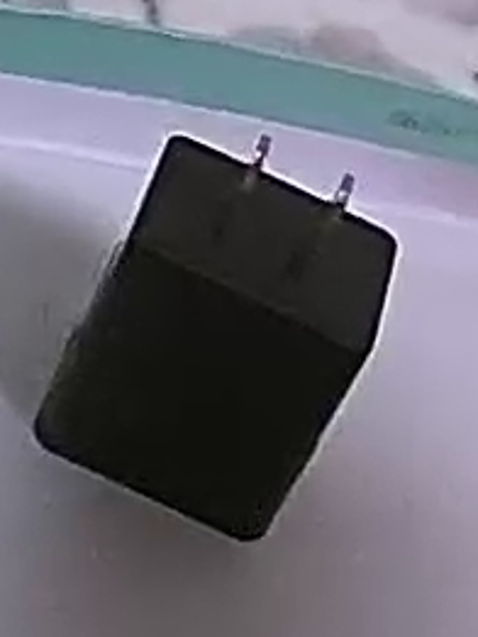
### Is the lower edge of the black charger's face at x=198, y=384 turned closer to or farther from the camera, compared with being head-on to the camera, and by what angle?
farther by 44°

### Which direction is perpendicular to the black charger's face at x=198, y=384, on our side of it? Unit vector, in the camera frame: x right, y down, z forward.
x=-0.21, y=0.65, z=-0.73

